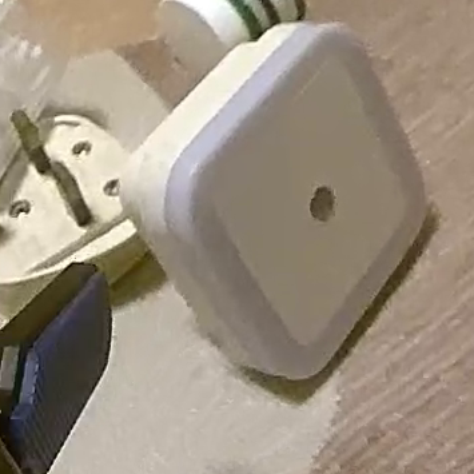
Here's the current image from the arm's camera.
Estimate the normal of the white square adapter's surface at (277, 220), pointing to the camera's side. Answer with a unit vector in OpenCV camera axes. [0.66, 0.20, -0.72]
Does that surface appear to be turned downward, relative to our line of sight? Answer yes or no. yes
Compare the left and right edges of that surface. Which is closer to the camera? left
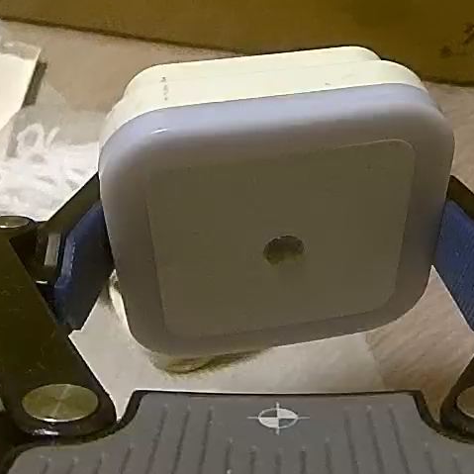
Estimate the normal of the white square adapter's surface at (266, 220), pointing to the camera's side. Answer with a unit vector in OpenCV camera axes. [0.11, 0.69, -0.71]
